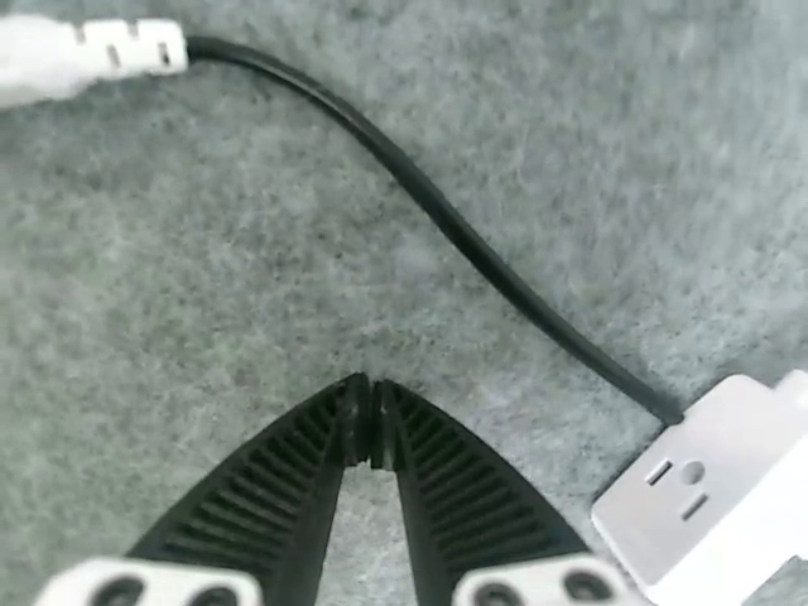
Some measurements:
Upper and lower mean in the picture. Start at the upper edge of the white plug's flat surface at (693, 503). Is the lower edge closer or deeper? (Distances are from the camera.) Closer
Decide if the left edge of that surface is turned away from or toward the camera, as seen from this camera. Away
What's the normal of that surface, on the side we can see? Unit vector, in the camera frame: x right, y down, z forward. x=-0.73, y=-0.59, z=-0.33
